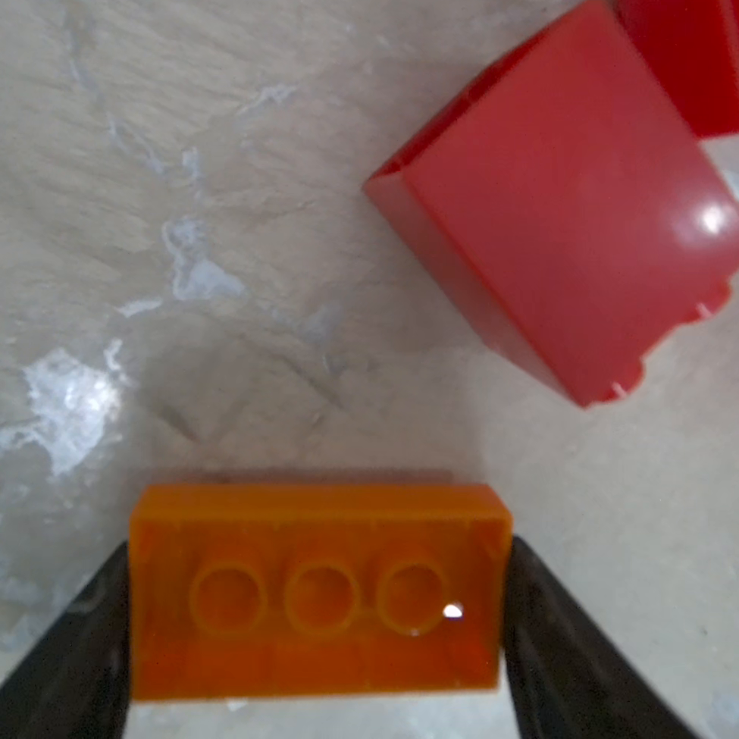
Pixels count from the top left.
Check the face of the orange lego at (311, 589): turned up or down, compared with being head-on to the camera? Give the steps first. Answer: Normal (right, down, forward): [0.19, 0.21, -0.96]
Result: down
